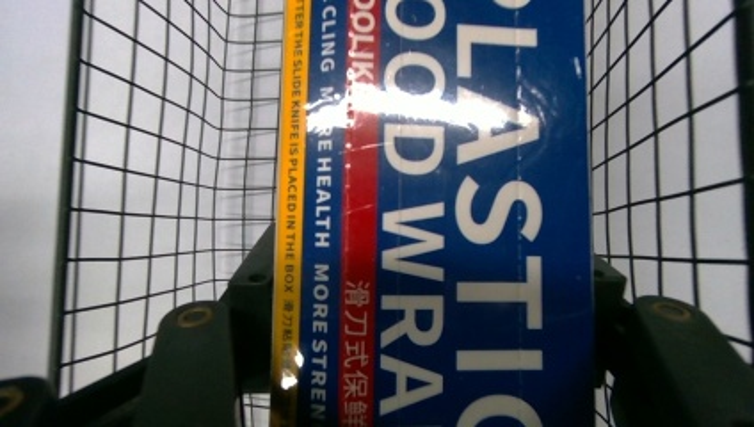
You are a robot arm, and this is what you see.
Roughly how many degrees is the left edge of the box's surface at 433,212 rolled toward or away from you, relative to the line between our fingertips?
Toward by 1°
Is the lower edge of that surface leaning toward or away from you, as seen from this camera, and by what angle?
Toward by 4°
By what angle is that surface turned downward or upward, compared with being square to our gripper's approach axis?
Up by 21°
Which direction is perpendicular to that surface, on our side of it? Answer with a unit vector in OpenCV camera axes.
(0.02, -0.06, -1.00)
